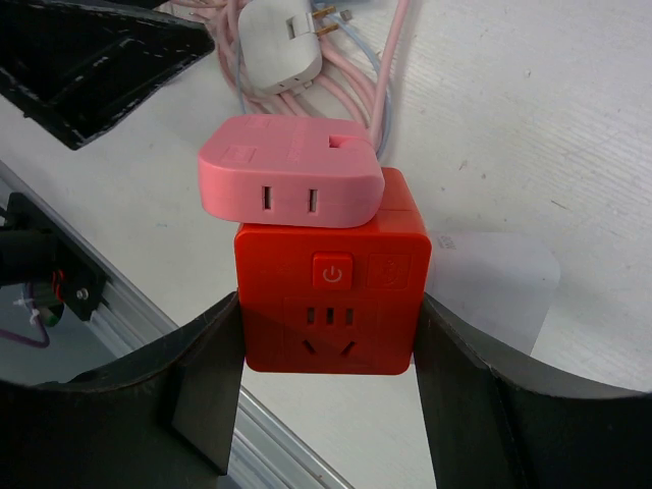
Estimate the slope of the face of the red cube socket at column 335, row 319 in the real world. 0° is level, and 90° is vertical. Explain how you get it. Normal (right, down, forward): x=0.00, y=0.52, z=-0.86
Up: x=-0.47, y=0.09, z=-0.88
Result: 37°.
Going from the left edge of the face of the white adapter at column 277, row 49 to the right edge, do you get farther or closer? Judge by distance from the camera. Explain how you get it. Normal (right, down, forward): x=-0.39, y=0.06, z=-0.92
Result: Closer.
